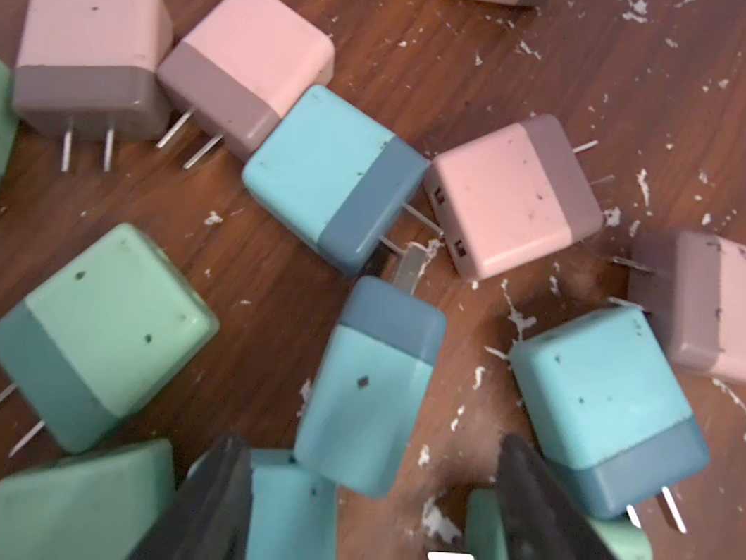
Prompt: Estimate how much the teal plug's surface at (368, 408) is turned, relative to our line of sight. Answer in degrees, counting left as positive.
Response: -5

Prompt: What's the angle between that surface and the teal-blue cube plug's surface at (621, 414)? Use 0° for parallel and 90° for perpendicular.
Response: 4°

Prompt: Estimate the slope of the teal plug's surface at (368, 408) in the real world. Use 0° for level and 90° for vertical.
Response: 3°

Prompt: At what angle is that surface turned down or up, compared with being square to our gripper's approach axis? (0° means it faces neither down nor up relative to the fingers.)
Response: up by 41°

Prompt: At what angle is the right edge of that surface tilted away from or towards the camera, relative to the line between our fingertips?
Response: away by 5°

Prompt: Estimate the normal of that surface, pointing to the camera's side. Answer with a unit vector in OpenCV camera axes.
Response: [0.10, -0.04, -0.99]

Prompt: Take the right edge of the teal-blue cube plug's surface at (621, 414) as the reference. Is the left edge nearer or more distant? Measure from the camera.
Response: nearer

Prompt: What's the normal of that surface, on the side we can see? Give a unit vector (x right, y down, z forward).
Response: [0.10, -0.11, -0.99]

